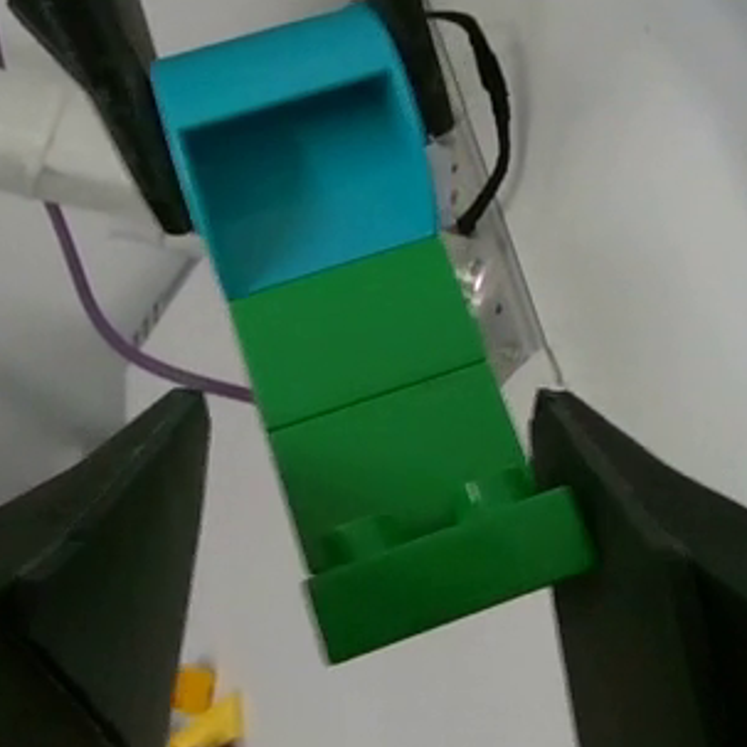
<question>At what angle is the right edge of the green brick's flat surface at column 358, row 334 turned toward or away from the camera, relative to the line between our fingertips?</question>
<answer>Toward the camera by 1°.</answer>
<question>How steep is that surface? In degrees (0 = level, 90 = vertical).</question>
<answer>56°.</answer>
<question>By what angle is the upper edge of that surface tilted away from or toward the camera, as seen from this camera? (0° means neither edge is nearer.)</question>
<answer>Away from the camera by 18°.</answer>
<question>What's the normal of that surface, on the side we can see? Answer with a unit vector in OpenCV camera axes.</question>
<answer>[-0.02, -0.27, -0.96]</answer>
